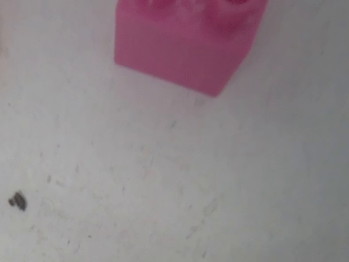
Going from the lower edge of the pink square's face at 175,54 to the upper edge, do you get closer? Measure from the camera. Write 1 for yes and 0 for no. 1
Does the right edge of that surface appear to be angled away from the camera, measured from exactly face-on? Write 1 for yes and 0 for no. 0
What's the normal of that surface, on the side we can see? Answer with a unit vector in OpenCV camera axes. (-0.25, 0.87, -0.42)
